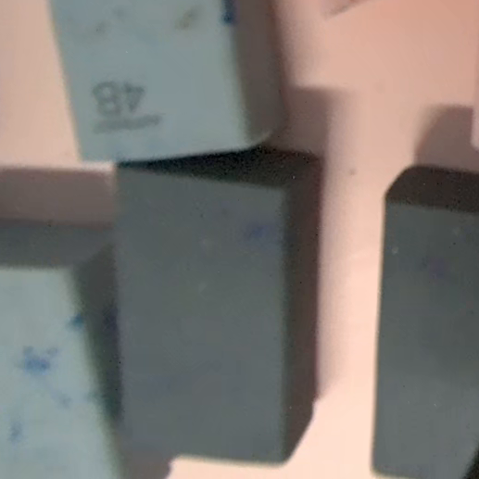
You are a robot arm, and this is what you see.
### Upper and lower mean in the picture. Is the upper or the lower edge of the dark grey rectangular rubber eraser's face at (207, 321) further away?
the lower edge

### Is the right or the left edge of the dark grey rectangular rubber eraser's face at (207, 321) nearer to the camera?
the right edge

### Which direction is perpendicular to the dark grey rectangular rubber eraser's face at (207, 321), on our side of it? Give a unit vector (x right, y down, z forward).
(-0.55, 0.50, -0.67)

